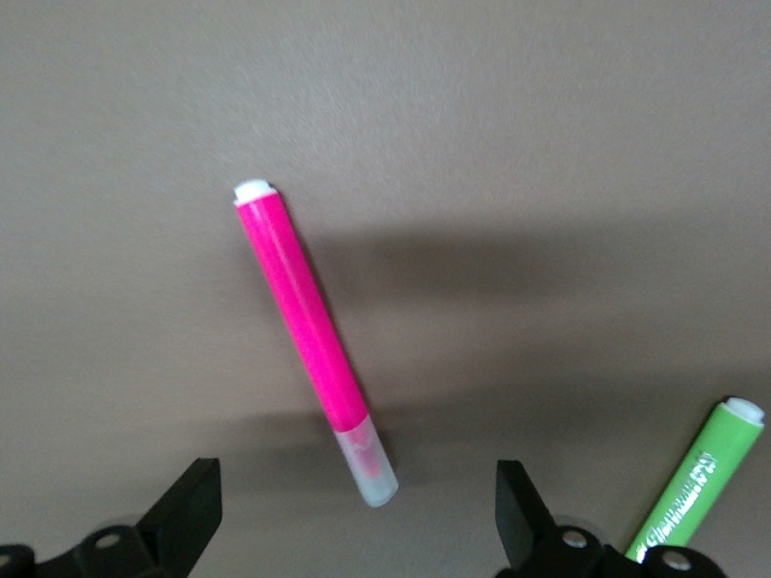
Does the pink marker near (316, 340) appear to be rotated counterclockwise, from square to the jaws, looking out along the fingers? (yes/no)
Yes.

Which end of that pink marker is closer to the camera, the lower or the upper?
Upper.

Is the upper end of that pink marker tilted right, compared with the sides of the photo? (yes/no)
No.

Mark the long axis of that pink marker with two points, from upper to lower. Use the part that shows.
(250, 180) and (384, 503)

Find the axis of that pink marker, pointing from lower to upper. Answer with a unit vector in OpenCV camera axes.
(-0.33, -0.91, -0.24)

